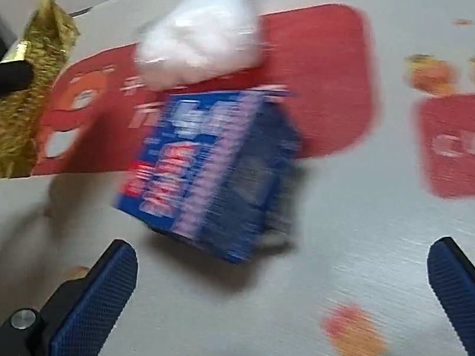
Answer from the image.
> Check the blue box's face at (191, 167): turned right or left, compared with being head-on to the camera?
Left
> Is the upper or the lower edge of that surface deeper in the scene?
Upper
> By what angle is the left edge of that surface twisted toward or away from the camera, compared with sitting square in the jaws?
Away by 28°
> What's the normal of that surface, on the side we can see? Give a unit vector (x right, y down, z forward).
x=-0.56, y=-0.46, z=-0.69
